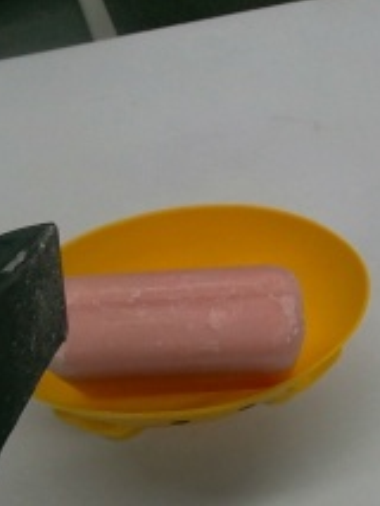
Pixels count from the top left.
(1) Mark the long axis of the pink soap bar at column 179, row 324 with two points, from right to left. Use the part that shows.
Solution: column 303, row 321 and column 51, row 328
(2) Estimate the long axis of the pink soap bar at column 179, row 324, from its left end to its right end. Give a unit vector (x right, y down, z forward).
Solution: (1.00, -0.02, -0.07)
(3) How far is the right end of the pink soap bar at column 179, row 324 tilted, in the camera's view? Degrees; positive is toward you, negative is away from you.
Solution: 6
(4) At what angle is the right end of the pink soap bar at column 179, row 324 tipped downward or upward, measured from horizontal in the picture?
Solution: 1 degree upward
